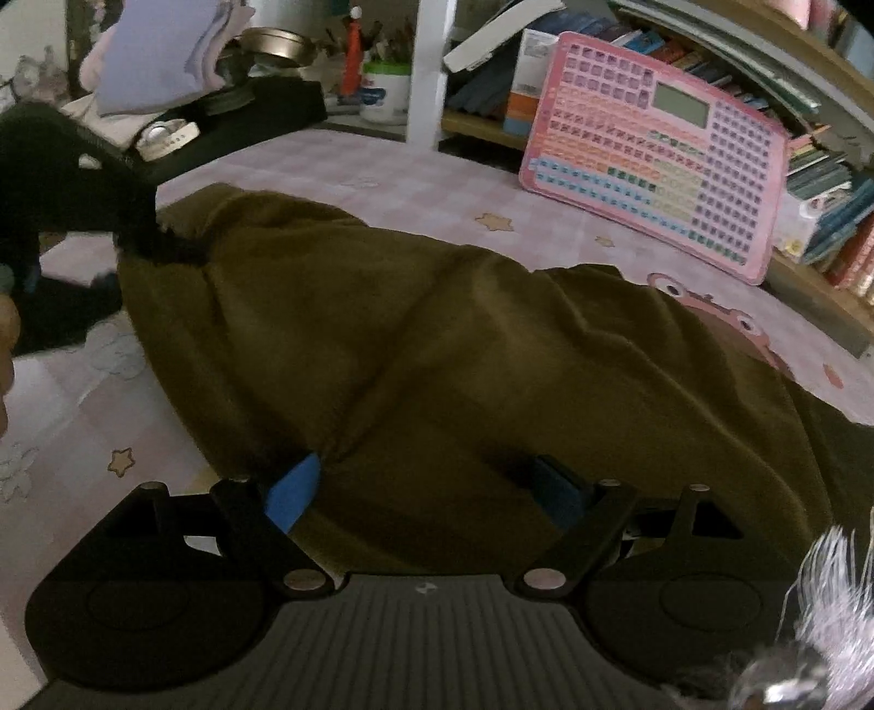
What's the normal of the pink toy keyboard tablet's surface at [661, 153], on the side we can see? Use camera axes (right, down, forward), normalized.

x=-0.25, y=0.24, z=-0.94

